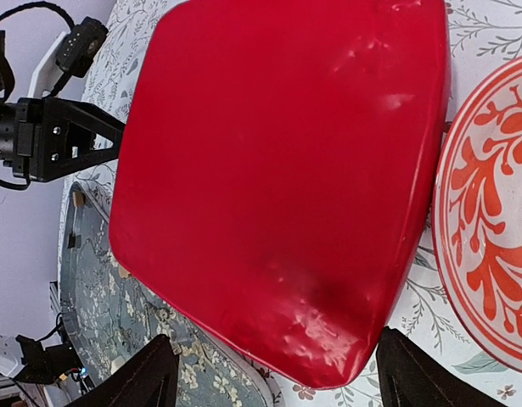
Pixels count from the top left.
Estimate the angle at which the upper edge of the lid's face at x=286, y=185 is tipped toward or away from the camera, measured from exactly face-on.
away from the camera by 5°
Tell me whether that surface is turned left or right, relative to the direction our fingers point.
left
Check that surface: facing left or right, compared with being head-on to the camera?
left
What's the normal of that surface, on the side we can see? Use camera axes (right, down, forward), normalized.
x=-0.52, y=-0.02, z=-0.85
